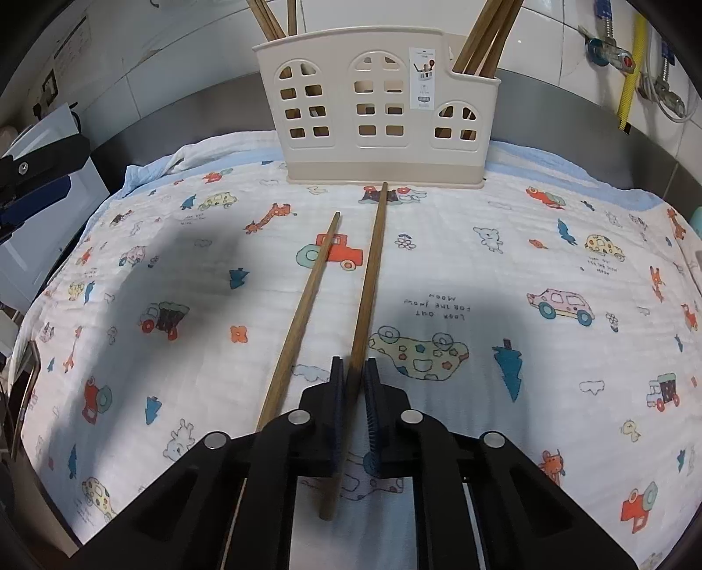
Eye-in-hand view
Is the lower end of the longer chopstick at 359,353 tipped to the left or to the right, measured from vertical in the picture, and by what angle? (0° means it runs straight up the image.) 10 degrees to the left
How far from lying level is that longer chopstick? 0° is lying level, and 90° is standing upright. 1 degree
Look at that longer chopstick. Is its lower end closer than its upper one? Yes
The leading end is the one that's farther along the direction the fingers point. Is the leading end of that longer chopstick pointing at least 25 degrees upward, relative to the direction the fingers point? Yes
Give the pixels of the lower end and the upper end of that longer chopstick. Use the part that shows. 328,520 and 385,182
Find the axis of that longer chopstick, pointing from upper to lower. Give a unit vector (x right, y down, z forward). (-0.16, 0.79, -0.59)
